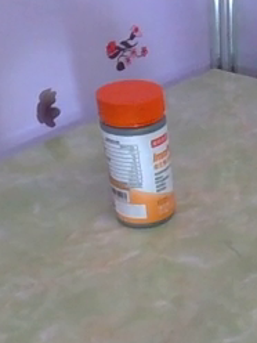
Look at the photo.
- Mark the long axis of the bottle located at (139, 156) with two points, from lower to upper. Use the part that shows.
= (150, 226) and (128, 81)
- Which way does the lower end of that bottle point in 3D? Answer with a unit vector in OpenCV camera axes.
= (0.13, 0.90, 0.41)
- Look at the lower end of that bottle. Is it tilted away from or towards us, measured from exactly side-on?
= Away
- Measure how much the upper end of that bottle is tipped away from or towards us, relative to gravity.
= 1° away
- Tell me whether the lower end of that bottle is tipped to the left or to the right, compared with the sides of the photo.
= Right
